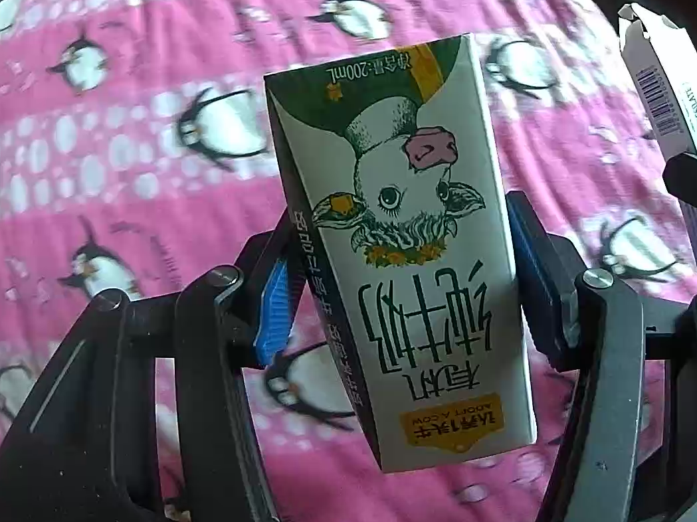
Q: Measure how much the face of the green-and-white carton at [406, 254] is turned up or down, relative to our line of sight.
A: Down by 18°.
